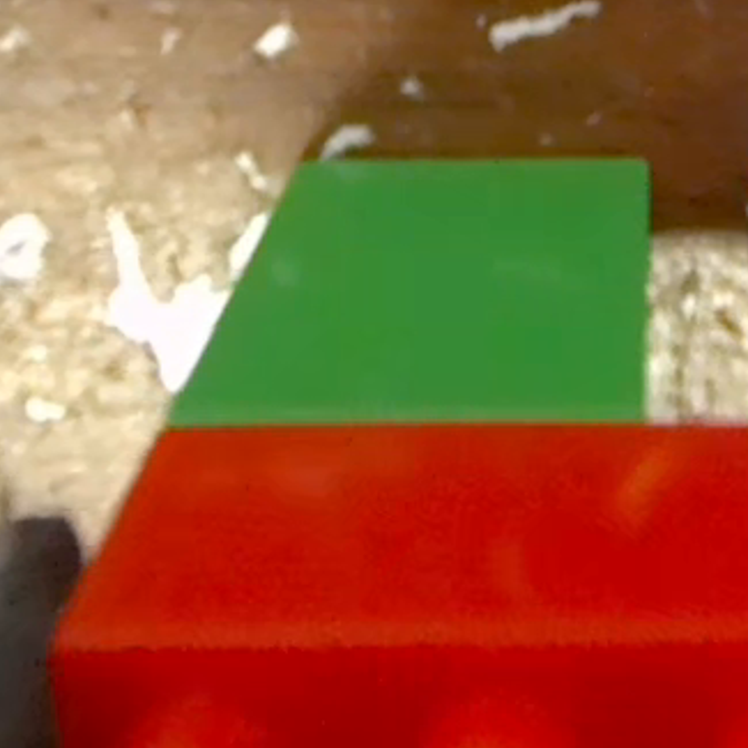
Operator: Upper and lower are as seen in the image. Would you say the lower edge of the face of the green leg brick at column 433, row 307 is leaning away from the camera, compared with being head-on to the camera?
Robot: Nope.
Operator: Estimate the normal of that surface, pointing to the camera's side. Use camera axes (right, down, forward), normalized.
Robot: [-0.07, -0.87, -0.50]
